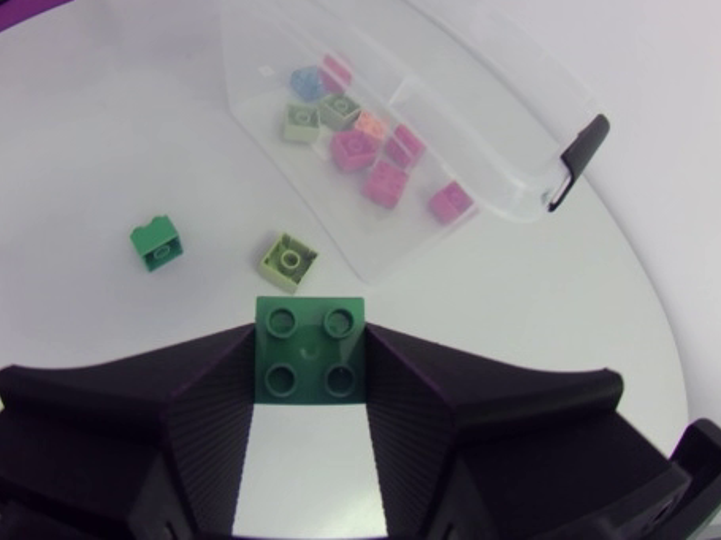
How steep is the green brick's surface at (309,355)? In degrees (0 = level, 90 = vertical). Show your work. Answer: Normal (right, down, forward): [0.12, -0.14, -0.98]
Up: [0.31, -0.38, -0.87]
Result: 19 degrees
